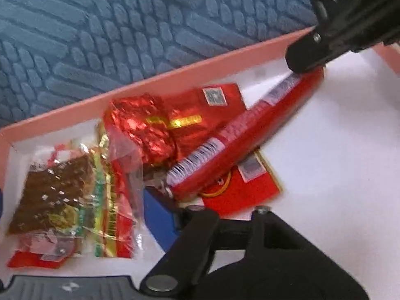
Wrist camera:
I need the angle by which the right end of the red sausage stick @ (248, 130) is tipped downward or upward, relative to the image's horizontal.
40° up
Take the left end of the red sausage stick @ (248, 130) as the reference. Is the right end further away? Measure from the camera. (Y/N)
Y
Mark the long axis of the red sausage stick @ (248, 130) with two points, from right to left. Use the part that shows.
(320, 66) and (170, 189)
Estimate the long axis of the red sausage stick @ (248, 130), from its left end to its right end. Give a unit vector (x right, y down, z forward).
x=0.78, y=-0.55, z=0.30
